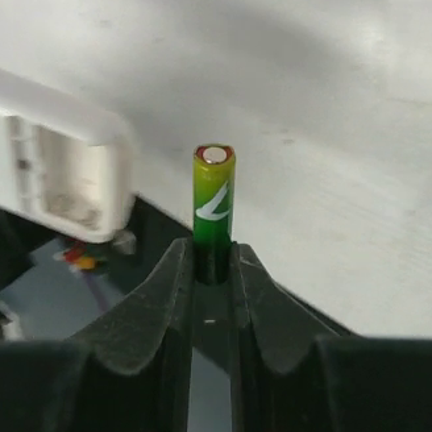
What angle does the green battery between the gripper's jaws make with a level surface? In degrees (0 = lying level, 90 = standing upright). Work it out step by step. Ends: upper (x=216, y=144); lower (x=210, y=283)
Axis, lower to upper (right, down, forward): (0.03, -0.74, -0.67)
Up: (-0.63, 0.45, -0.63)
Result: 4 degrees
